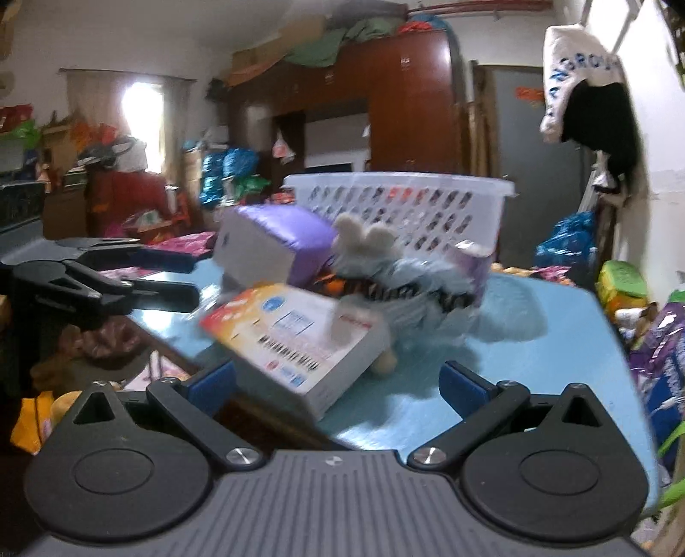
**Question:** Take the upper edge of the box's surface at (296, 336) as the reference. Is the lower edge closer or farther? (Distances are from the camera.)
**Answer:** closer

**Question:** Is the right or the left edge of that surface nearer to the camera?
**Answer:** the right edge

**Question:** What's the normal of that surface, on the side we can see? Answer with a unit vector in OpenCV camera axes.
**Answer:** x=-0.22, y=-0.84, z=-0.49

